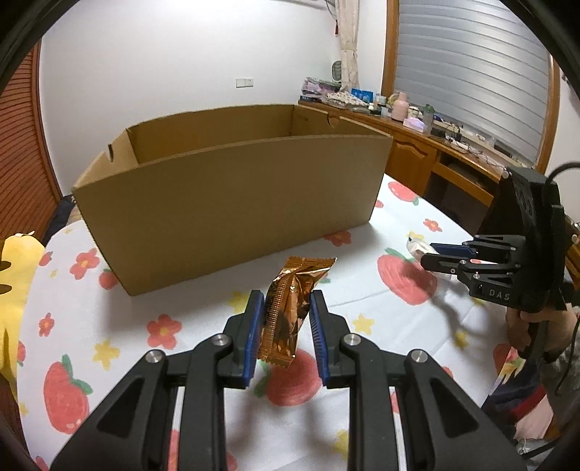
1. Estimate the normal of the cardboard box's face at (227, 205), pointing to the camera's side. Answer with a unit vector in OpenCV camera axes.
[0.47, 0.62, -0.63]
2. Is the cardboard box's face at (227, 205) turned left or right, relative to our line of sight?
right
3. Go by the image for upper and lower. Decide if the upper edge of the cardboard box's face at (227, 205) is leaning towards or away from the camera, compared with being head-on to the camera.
towards
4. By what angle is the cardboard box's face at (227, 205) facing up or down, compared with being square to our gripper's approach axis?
30° down
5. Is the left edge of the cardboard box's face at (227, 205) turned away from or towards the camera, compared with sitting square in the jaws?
towards
